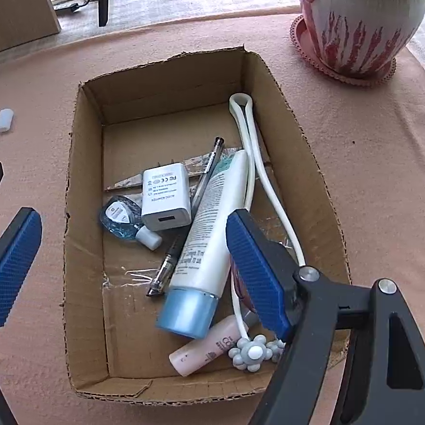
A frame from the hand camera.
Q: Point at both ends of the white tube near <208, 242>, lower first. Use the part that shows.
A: <176, 333> and <233, 147>
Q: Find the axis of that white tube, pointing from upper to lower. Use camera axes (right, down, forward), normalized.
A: (-0.24, 0.87, -0.44)
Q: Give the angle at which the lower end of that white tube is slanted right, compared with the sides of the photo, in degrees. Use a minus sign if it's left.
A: -17
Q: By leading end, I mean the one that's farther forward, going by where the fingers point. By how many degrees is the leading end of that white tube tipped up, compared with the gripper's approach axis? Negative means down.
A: 37
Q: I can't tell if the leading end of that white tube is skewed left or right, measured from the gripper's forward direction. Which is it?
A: Right
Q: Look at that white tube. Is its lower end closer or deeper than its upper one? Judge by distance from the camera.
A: Closer
